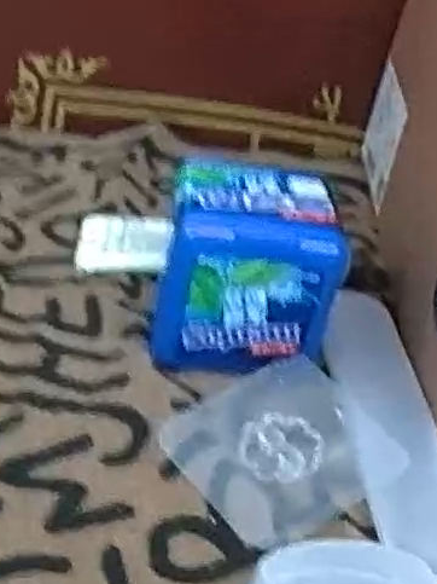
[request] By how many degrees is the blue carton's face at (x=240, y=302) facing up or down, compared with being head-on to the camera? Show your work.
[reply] Normal (right, down, forward): [0.04, 0.45, -0.89]
Result: 28° down
